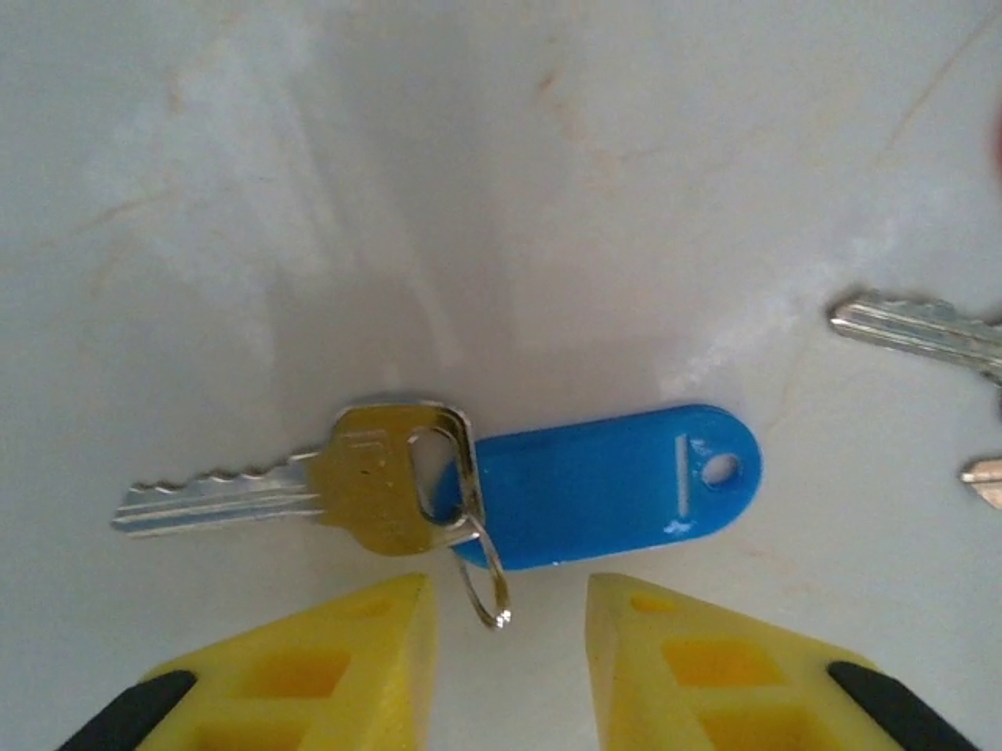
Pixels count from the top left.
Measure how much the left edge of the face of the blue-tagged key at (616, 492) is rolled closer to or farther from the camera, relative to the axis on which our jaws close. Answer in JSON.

{"direction": "closer", "degrees": 5}

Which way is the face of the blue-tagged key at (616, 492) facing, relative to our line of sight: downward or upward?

down

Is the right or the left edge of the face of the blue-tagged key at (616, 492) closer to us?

left

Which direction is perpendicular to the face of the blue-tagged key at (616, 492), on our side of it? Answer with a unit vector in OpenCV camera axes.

[0.08, 0.32, -0.94]

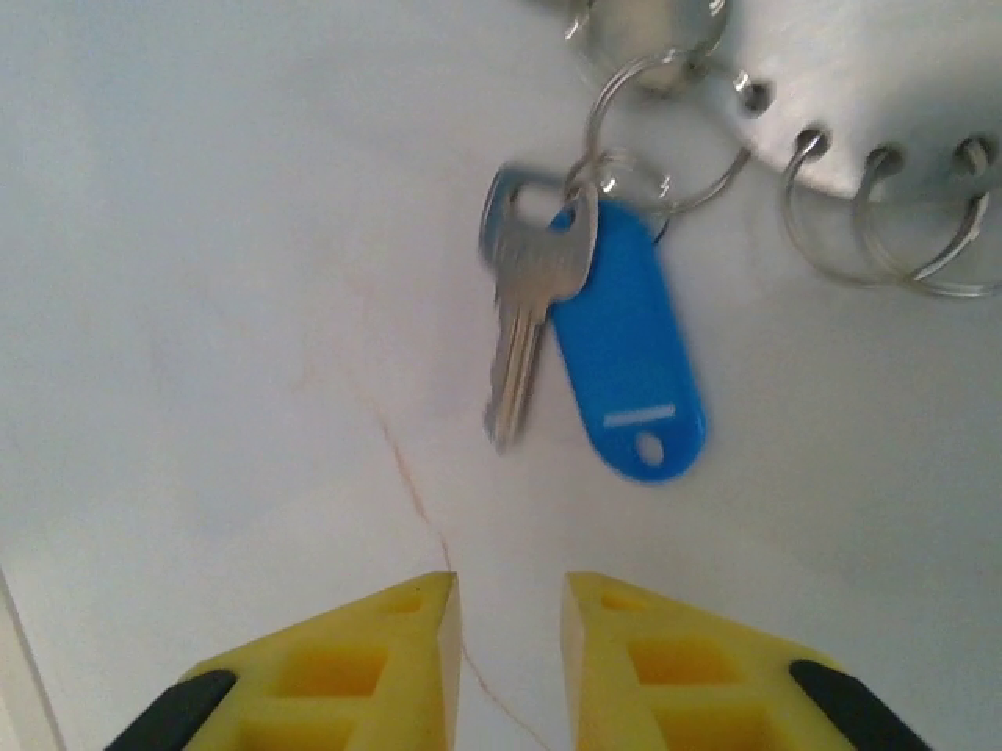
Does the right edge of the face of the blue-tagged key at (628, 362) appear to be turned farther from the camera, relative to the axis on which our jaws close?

nope

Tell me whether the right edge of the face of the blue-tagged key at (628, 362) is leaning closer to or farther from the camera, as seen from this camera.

closer

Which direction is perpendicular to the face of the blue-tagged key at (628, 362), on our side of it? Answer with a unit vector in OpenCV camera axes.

[-0.53, 0.22, -0.82]

